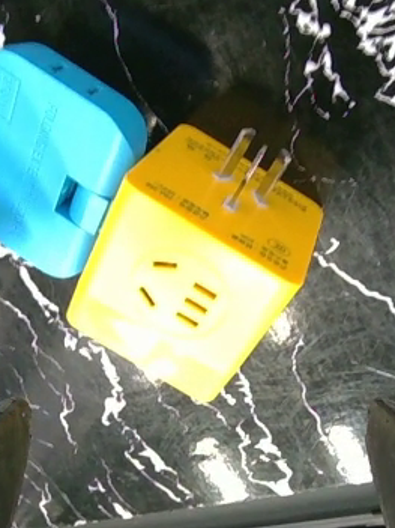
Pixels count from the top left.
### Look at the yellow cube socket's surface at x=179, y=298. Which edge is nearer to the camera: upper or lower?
the upper edge

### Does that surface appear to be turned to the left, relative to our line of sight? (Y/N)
Y

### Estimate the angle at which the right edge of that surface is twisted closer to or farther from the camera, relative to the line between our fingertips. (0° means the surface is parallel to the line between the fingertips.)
17 degrees closer to the camera

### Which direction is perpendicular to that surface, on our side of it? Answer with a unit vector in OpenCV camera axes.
x=-0.29, y=0.45, z=-0.84

